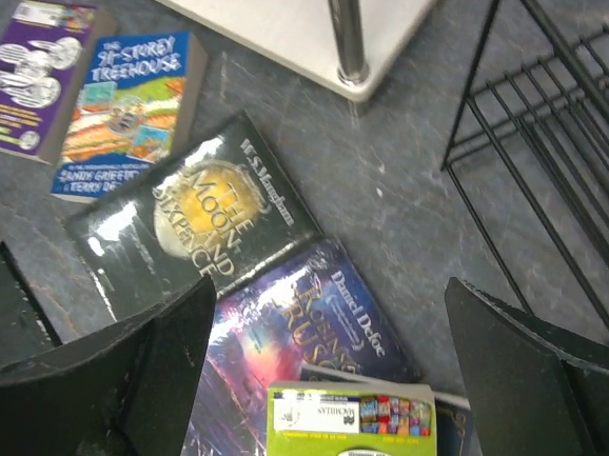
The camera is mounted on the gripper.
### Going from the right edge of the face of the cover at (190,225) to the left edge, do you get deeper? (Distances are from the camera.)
yep

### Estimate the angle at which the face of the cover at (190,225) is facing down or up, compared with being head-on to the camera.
up by 6°

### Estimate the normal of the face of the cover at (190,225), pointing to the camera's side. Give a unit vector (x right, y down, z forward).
(-0.10, -0.09, -0.99)

